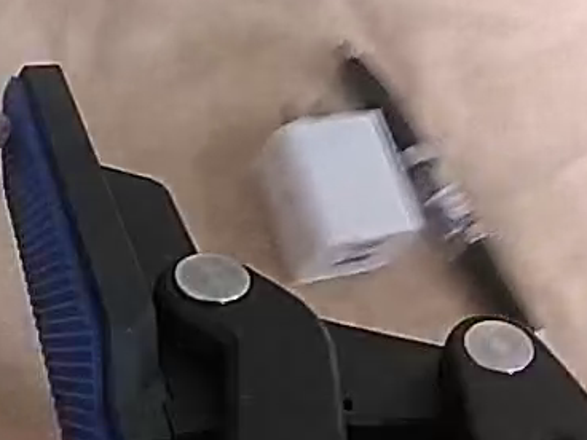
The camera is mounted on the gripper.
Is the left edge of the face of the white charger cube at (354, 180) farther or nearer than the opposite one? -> Nearer
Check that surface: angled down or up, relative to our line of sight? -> Up
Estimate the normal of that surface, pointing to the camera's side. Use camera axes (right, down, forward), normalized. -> x=0.35, y=-0.50, z=-0.79
